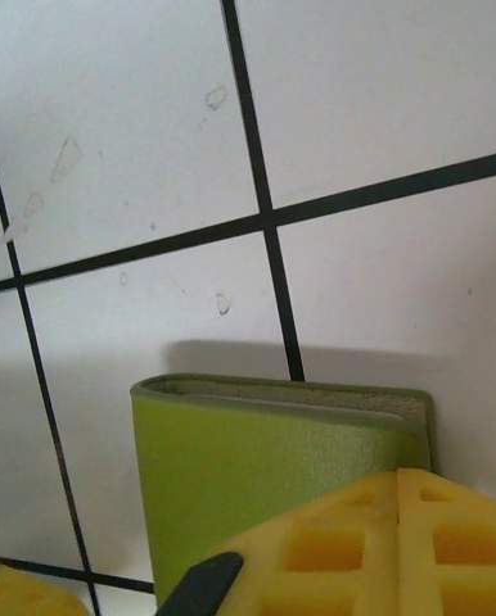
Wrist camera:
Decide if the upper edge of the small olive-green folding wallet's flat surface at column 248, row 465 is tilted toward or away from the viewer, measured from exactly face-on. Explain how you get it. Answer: Normal (right, down, forward): [-0.62, 0.15, -0.77]
Result: Toward
